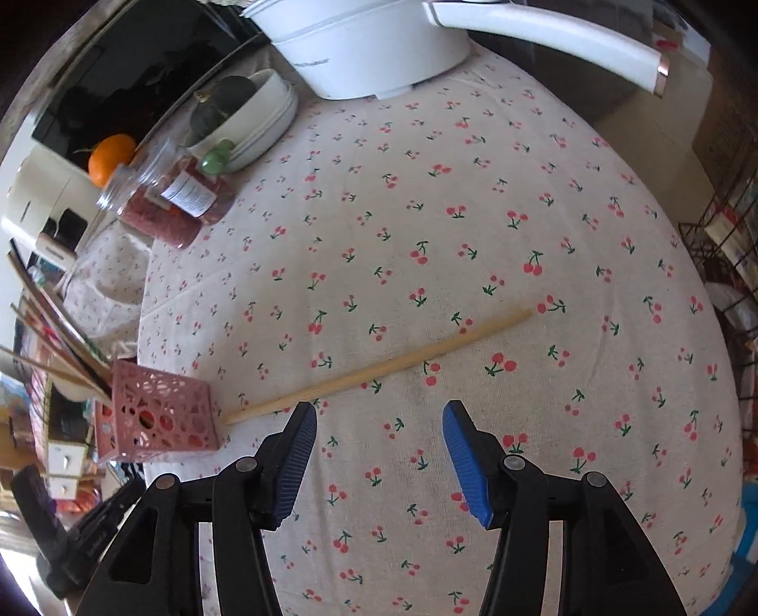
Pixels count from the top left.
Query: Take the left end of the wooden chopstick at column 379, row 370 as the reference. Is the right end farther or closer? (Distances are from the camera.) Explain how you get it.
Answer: Ends: right column 532, row 312; left column 223, row 420
Axis, left to right (right, down, forward): (0.90, -0.37, -0.23)
Result: closer
